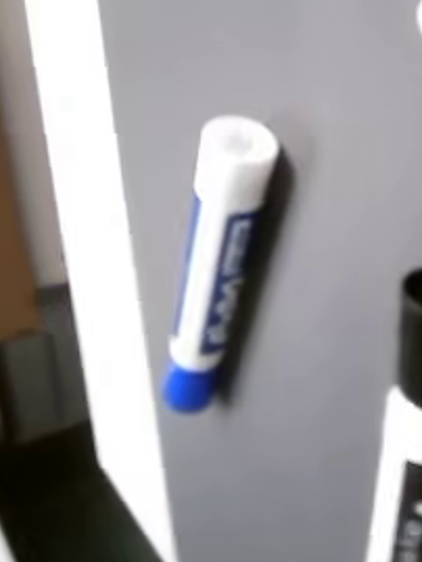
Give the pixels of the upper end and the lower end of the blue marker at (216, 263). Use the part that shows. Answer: (245, 117) and (185, 413)
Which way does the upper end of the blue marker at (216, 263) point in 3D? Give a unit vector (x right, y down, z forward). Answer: (0.13, -0.67, -0.73)
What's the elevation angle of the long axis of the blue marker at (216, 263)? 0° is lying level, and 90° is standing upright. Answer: 1 degree
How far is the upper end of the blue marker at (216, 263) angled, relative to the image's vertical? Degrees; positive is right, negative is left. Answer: 12
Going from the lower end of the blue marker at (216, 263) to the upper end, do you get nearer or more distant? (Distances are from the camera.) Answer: nearer
